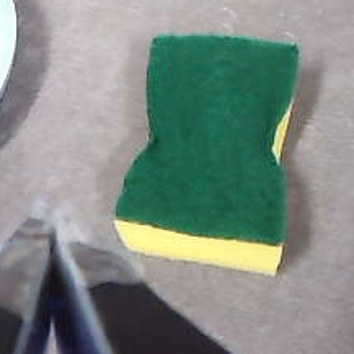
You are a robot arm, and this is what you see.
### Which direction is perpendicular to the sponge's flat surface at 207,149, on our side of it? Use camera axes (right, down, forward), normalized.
(-0.13, -0.46, -0.88)

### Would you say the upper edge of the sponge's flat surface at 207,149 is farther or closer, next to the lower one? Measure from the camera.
Farther

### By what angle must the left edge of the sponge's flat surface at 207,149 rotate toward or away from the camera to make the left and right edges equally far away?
Turn it 7° toward the camera

